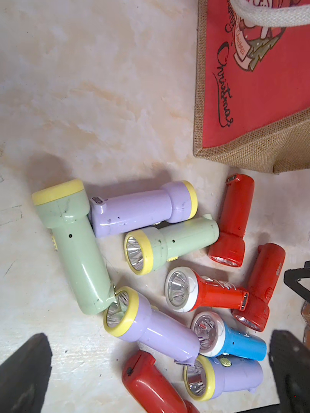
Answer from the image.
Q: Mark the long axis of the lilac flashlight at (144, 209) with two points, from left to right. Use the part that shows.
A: (91, 223) and (196, 196)
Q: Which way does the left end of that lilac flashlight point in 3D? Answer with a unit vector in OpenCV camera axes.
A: x=-0.86, y=0.21, z=-0.46
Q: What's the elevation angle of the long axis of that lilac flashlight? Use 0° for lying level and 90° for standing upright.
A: 3 degrees
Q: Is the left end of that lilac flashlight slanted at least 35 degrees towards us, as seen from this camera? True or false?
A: false
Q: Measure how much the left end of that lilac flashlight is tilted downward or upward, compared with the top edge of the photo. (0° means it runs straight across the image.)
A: 14 degrees down
